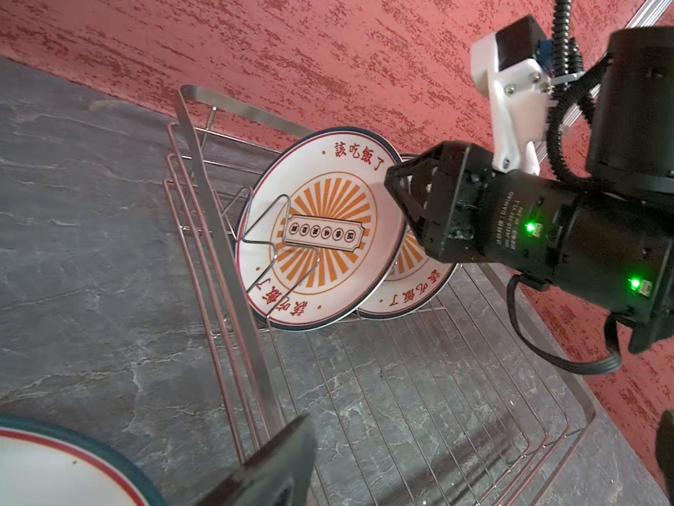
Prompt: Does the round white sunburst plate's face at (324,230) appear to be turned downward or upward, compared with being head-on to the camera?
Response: Up

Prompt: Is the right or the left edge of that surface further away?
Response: Left

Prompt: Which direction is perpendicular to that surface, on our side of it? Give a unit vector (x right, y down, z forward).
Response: (-0.58, -0.30, -0.76)

